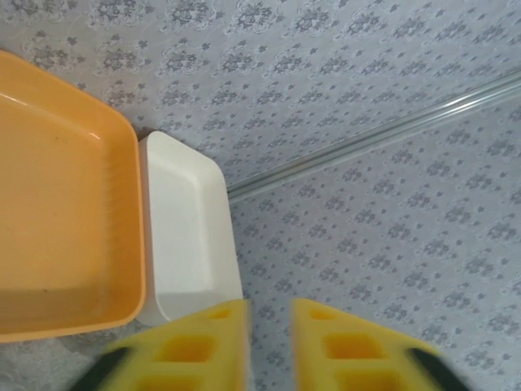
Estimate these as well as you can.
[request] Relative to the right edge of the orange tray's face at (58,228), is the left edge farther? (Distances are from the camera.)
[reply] No.
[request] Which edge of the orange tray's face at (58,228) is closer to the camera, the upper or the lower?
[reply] The lower edge.
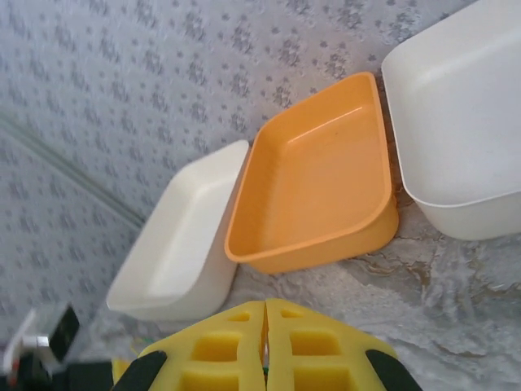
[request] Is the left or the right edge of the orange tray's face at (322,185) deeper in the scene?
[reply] The left edge.
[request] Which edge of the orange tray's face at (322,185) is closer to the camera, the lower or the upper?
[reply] The lower edge.
